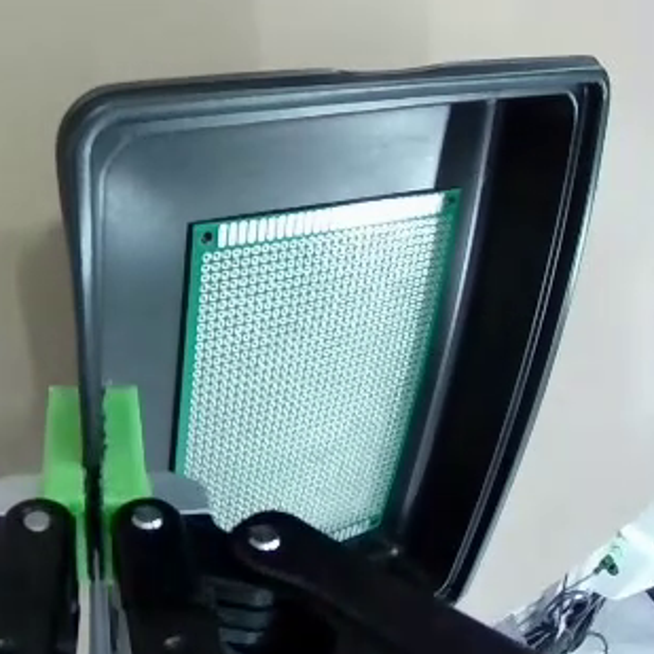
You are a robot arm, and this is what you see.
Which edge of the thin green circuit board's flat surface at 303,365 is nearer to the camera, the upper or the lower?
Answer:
Upper
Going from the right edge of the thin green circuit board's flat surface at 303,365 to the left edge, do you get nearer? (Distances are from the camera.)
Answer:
Yes
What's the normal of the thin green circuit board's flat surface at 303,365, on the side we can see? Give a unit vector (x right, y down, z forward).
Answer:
x=0.55, y=0.49, z=-0.67
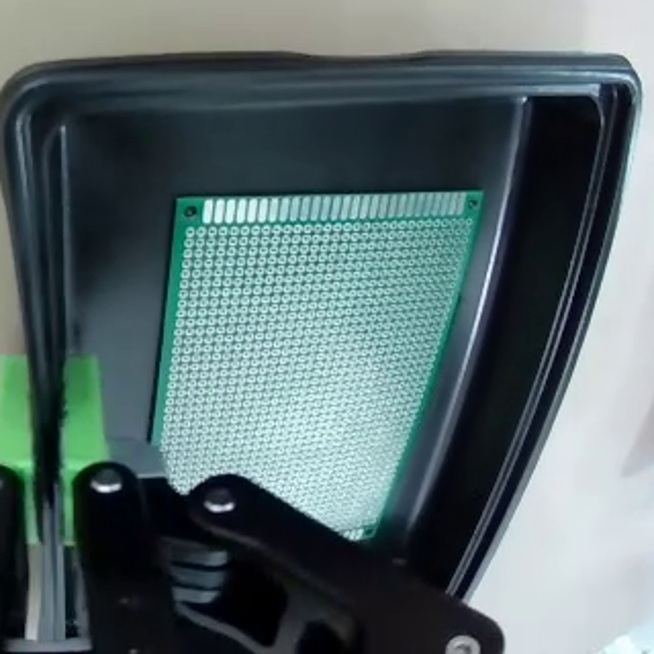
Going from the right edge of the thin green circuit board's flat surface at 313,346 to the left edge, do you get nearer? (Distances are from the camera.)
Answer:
Yes
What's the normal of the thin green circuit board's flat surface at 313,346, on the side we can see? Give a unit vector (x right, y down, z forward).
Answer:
x=0.40, y=0.53, z=-0.75
